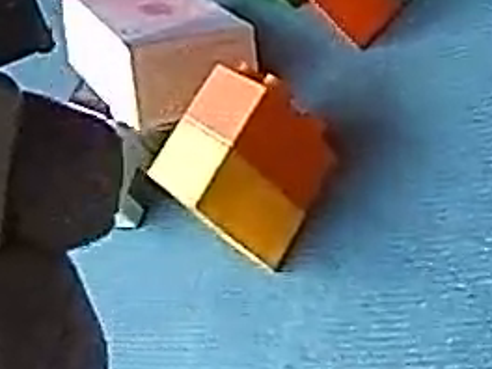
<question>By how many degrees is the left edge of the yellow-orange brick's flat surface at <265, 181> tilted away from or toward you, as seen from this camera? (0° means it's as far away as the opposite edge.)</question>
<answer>Toward by 28 degrees.</answer>
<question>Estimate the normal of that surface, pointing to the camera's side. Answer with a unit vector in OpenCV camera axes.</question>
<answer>(0.44, 0.23, -0.87)</answer>
